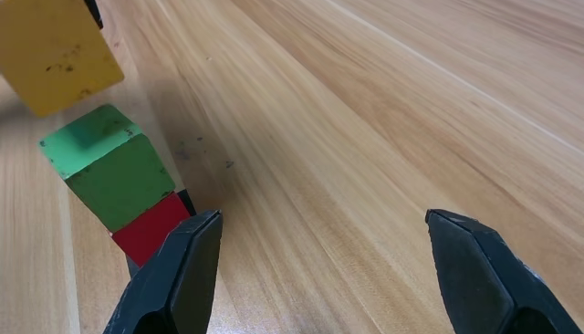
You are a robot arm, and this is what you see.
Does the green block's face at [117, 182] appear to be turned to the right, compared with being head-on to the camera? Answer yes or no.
yes
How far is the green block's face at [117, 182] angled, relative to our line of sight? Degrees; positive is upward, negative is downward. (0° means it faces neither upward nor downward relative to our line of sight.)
-29
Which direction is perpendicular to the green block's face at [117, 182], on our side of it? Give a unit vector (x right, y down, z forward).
(0.64, 0.44, -0.63)
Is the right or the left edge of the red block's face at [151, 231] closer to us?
left
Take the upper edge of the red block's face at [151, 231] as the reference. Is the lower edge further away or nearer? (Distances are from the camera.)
further away
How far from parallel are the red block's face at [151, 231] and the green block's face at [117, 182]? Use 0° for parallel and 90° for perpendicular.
4°
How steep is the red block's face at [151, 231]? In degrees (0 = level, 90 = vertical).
88°
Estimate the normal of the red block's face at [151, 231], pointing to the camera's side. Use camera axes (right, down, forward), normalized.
(0.63, 0.50, -0.59)
